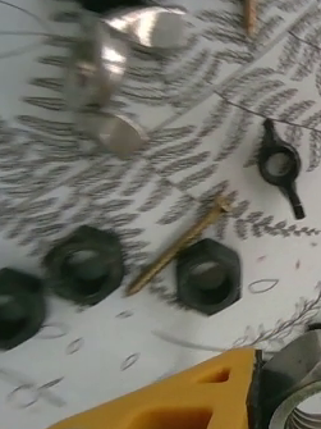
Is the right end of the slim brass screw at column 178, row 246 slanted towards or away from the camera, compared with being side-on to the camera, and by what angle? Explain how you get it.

Ends: right column 228, row 201; left column 126, row 294
Axis, left to right (right, down, forward): [0.69, -0.66, -0.30]
Result: Towards by 18 deg

